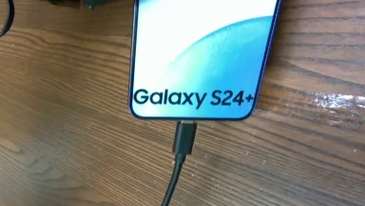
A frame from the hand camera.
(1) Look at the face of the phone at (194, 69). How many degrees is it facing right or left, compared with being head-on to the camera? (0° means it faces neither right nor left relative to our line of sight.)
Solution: 16° right
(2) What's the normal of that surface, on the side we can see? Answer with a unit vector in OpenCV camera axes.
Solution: x=0.25, y=0.20, z=-0.95
